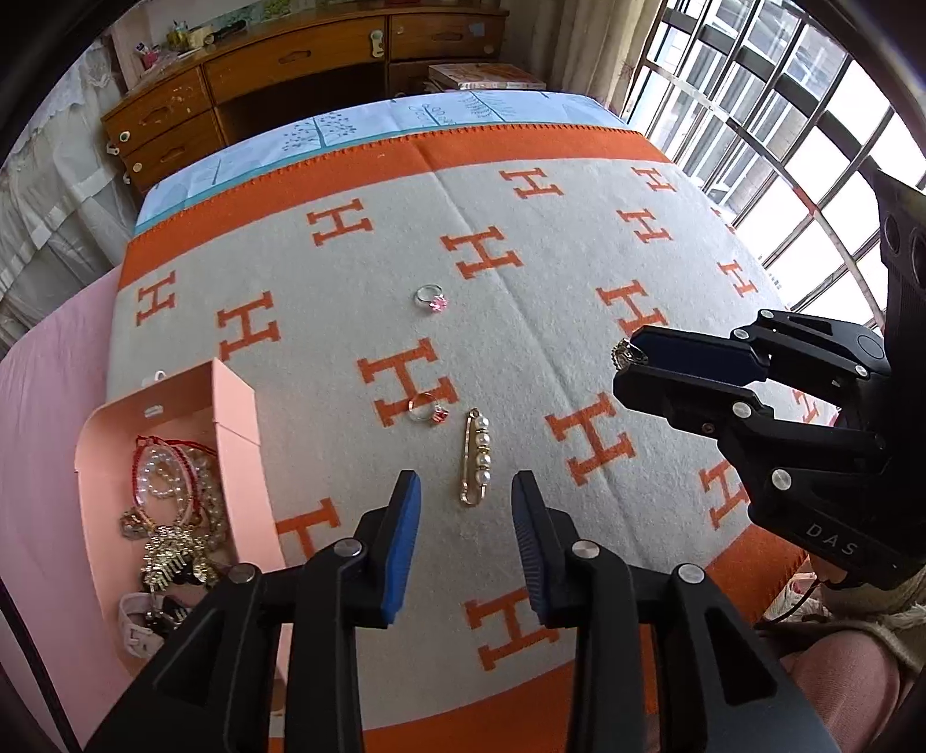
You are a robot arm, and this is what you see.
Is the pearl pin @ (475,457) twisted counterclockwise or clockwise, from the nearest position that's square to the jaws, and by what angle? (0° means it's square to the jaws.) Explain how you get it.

Ends: upper (477,408); lower (474,506)
Axis, lower to upper (right, down, forward): (0.04, -0.93, 0.38)
Fingers: (-0.02, -0.22, 0.98)
Result: clockwise by 3 deg

